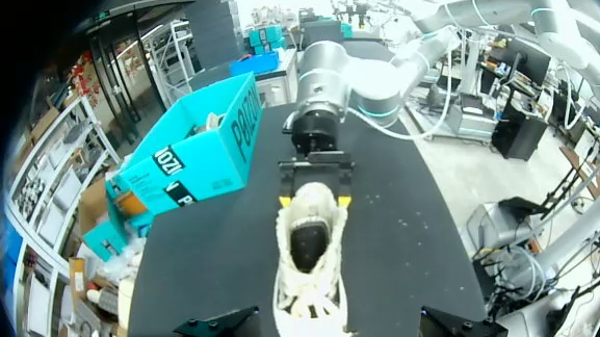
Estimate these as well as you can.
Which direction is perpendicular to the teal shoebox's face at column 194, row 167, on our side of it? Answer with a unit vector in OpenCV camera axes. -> (0.08, 0.64, -0.77)
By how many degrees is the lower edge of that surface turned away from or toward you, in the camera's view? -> away by 41 deg
